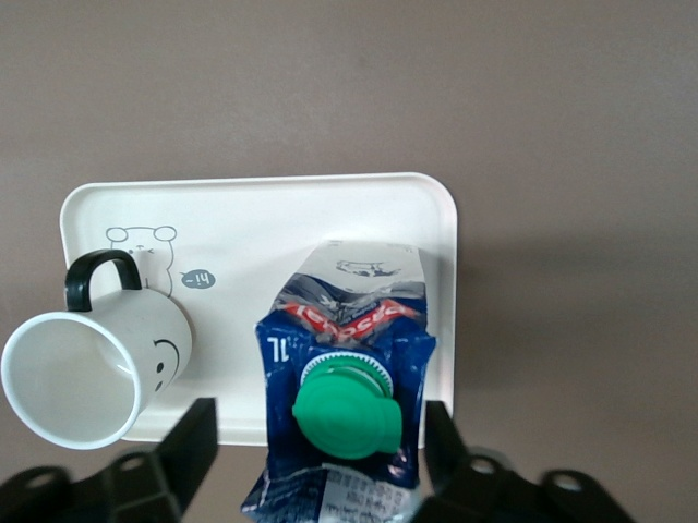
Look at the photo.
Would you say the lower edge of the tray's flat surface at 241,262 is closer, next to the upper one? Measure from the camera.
no
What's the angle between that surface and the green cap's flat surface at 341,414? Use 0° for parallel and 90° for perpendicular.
6 degrees
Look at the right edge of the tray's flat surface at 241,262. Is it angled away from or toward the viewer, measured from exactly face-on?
toward
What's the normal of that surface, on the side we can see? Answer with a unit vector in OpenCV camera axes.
x=-0.11, y=0.20, z=-0.97
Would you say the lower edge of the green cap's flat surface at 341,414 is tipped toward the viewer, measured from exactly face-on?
no
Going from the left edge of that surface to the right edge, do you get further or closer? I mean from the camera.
closer
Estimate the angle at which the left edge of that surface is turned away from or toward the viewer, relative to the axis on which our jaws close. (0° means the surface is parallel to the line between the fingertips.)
9 degrees away
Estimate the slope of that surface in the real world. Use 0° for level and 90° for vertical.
5 degrees
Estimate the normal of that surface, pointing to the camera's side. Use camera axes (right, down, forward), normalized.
x=-0.15, y=0.11, z=-0.98
